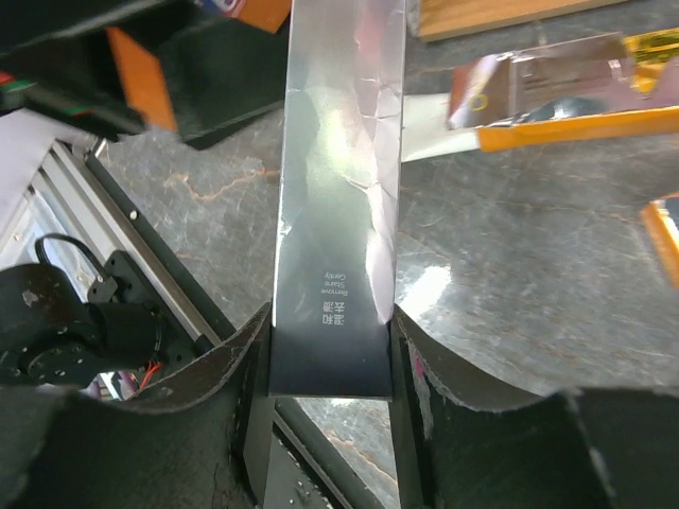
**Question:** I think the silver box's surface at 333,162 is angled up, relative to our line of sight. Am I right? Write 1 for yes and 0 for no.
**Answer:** 1

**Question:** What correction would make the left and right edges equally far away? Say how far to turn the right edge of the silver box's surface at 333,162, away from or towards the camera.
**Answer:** turn it 2° towards the camera

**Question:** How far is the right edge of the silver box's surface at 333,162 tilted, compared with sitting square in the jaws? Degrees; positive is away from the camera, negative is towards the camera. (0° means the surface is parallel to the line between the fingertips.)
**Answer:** 2

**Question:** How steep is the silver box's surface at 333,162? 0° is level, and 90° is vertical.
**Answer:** 29°

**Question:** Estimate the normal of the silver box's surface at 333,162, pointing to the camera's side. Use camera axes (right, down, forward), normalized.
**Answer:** [0.04, -0.11, -0.99]

